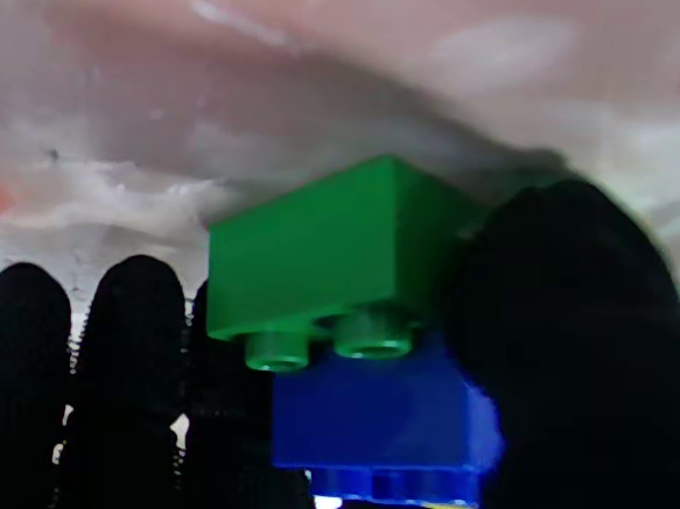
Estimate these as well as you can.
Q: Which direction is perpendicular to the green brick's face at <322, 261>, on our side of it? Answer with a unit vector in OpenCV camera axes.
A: (-0.52, -0.21, -0.83)
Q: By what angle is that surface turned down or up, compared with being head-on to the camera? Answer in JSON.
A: {"direction": "up", "degrees": 14}
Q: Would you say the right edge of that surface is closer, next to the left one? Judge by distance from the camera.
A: yes
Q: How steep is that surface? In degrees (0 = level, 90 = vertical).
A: 85 degrees
